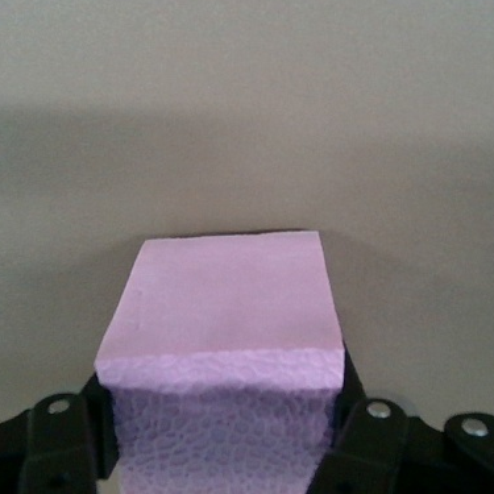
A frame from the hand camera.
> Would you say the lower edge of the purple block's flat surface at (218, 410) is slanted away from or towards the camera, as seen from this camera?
Away.
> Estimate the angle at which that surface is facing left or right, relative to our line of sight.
4 degrees left.
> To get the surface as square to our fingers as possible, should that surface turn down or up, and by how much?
Turn it 11 degrees up.
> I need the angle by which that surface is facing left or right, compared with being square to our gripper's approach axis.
1 degree right.
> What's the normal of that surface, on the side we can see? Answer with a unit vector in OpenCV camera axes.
[-0.01, 0.39, -0.92]
